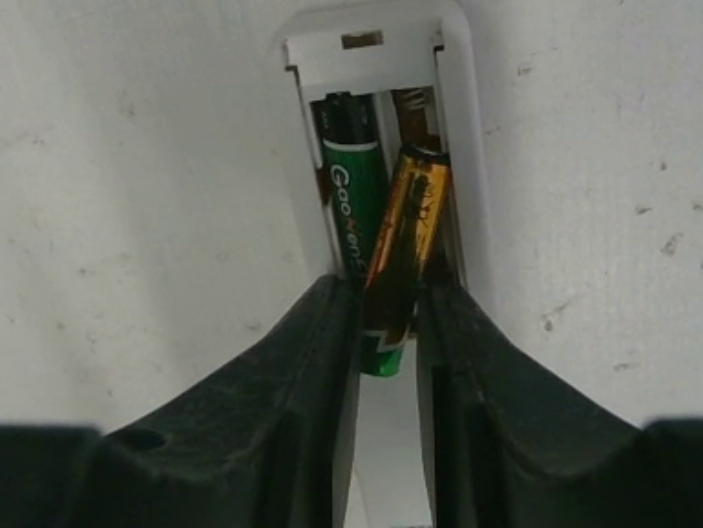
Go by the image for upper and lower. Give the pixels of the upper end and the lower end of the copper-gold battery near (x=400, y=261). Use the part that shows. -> (x=427, y=150) and (x=372, y=374)
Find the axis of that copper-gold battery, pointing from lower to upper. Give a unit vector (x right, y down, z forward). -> (0.22, -0.92, -0.31)
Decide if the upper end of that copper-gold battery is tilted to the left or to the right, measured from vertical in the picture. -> right
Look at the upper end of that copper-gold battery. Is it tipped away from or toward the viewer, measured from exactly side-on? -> toward
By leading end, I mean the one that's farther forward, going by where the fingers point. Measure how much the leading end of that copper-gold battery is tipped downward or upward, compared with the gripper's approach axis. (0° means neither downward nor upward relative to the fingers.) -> up by 53°
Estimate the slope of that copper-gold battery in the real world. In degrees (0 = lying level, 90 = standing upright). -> 14°
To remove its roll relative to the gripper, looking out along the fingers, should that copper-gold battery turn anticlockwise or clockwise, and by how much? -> turn it anticlockwise by 16°
